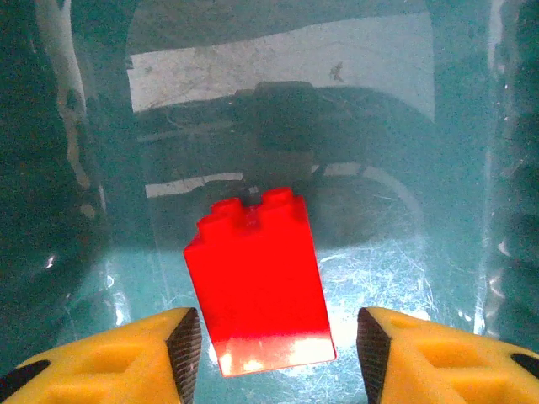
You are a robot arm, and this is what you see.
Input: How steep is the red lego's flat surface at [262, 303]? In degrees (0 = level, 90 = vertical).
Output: 3 deg
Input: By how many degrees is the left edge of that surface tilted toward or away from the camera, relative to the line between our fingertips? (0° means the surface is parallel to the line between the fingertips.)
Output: 3 deg away from the camera
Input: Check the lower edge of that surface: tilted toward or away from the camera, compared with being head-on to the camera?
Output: Away from the camera
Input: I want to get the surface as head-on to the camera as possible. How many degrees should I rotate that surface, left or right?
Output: Turn it 5 deg right
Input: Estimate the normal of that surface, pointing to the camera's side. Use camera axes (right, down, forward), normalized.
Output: (-0.06, 0.21, -0.98)
